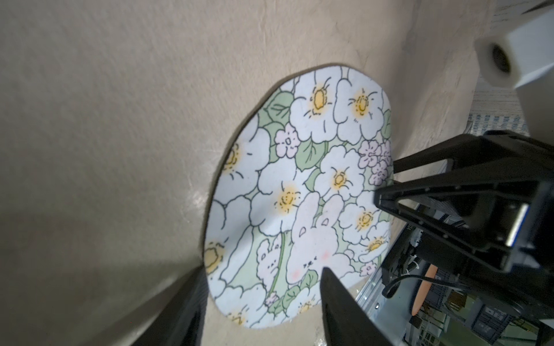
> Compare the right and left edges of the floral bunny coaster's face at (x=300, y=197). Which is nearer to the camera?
the left edge
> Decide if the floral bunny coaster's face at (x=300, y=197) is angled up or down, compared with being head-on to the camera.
down
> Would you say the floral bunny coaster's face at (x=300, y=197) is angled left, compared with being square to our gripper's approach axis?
no
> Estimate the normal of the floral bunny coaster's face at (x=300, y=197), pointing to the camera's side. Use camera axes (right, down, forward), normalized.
[0.58, 0.27, -0.77]
